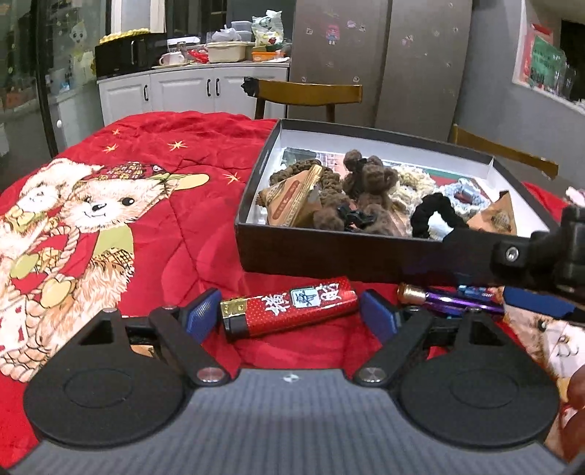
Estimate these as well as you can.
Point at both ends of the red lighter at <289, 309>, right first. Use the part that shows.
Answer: <355, 292> and <223, 323>
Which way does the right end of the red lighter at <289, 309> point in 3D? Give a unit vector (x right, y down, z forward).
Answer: (0.96, -0.18, 0.22)
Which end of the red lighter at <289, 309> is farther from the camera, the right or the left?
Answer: right
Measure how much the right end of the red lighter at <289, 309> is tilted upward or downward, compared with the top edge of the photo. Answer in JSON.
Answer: {"direction": "up", "degrees": 13}
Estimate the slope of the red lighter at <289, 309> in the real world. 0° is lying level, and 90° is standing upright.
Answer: 4°
